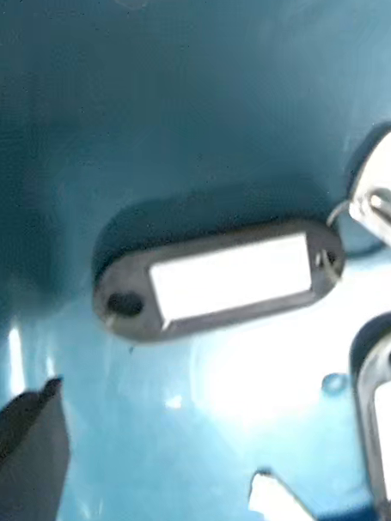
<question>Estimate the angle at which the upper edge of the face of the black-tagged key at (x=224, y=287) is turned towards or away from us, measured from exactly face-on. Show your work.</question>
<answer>Normal (right, down, forward): x=-0.01, y=0.48, z=-0.88
Result: Towards by 31 degrees.</answer>
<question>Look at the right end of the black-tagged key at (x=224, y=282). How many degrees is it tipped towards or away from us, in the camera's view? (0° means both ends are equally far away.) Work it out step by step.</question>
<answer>Ends: right (x=344, y=253); left (x=95, y=314)
Axis, left to right (right, down, forward): x=0.97, y=-0.20, z=-0.13
Result: Towards by 5 degrees.</answer>
